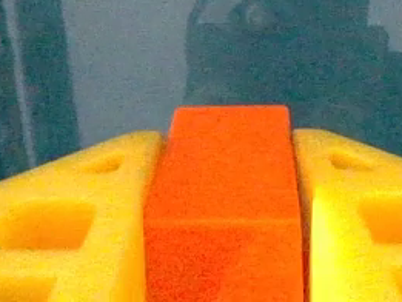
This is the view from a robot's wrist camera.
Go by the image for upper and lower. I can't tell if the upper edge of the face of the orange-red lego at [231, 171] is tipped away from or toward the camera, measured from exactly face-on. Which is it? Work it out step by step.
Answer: Normal (right, down, forward): x=-0.05, y=-0.85, z=-0.52
Result: Away
